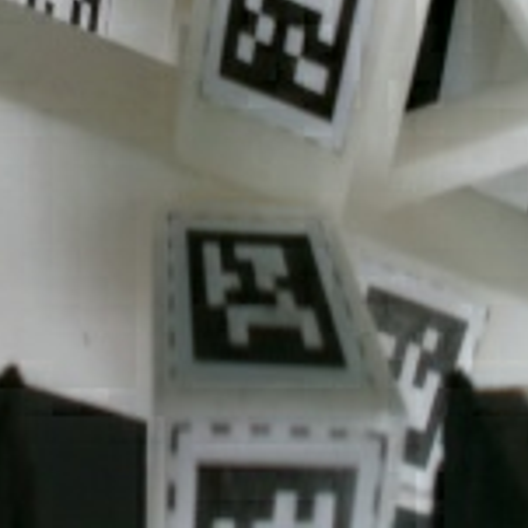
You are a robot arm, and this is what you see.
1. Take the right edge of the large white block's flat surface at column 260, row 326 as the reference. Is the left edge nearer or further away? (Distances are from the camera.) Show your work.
Normal (right, down, forward): [0.13, -0.86, -0.49]
Result: Nearer
